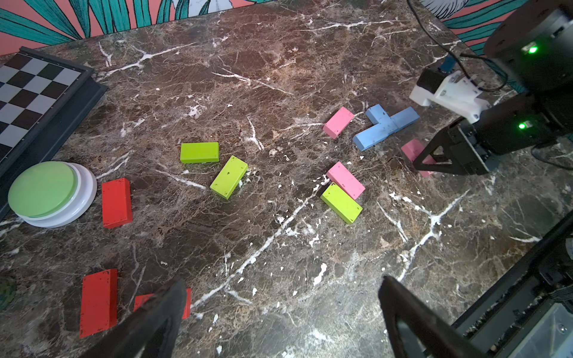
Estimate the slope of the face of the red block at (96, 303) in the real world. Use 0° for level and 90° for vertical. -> 2°
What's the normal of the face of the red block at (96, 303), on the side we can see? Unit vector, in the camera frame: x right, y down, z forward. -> x=0.10, y=-0.36, z=-0.93
